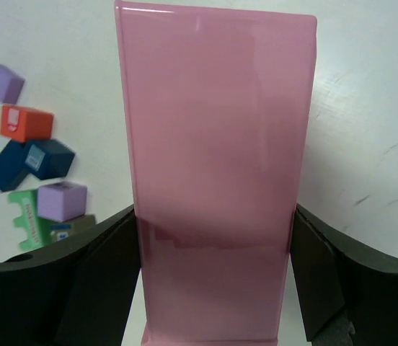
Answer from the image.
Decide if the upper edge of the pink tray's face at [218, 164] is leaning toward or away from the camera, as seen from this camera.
Toward

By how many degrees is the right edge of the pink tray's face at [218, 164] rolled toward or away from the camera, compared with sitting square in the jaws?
4 degrees away

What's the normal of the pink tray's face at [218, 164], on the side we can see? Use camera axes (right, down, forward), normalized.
x=-0.05, y=0.34, z=-0.94

